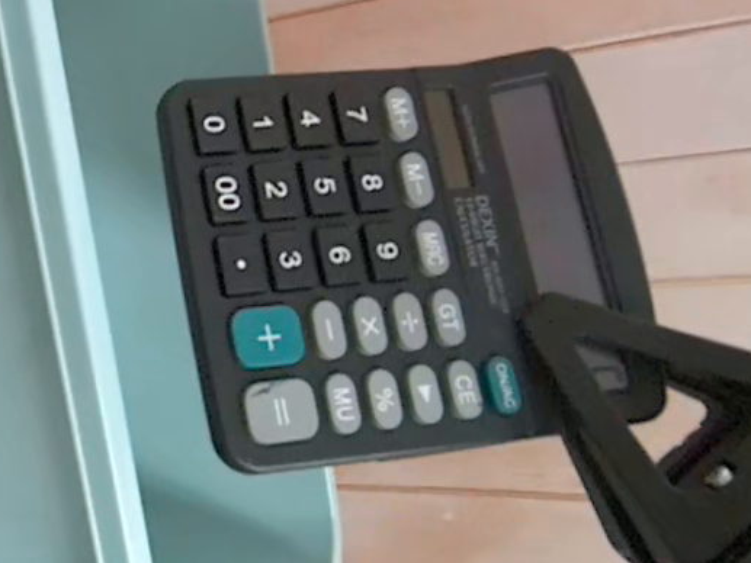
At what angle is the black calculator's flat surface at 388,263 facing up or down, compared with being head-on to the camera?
Up by 17 deg.
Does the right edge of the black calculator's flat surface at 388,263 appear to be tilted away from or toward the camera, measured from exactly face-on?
Away from the camera.
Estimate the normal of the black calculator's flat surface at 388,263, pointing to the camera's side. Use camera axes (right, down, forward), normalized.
(0.53, -0.23, -0.82)
